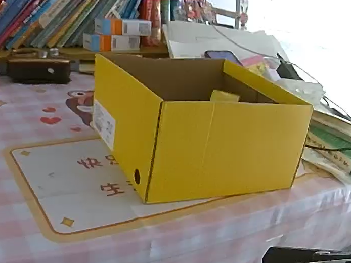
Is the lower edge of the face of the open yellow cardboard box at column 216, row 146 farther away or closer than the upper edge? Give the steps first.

Normal (right, down, forward): (0.46, 0.41, -0.79)
Result: Farther away

